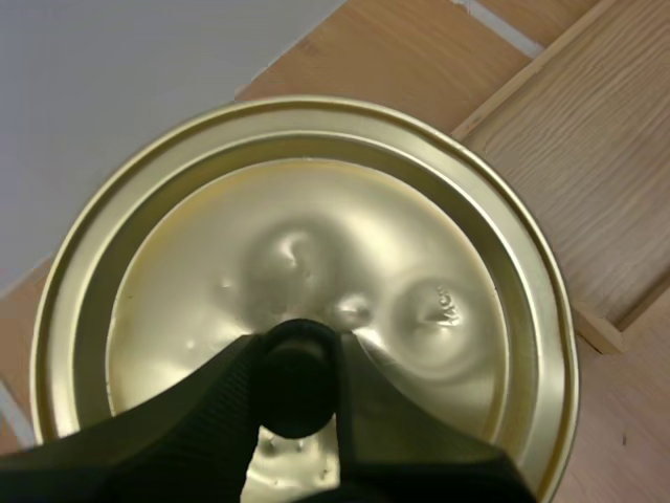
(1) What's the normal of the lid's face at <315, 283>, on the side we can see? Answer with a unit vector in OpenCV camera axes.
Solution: (-0.08, -0.06, -0.99)
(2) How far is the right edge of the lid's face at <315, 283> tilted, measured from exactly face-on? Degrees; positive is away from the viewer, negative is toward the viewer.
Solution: -7
